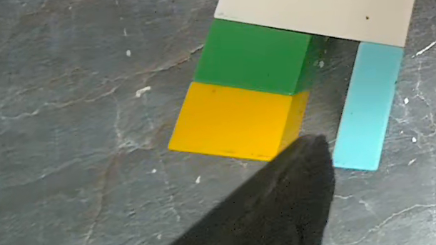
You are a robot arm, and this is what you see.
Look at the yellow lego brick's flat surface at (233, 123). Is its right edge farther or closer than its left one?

closer

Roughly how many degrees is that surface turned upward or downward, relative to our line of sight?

downward by 7°

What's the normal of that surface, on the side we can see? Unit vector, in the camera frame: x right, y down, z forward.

x=-0.31, y=0.11, z=-0.94

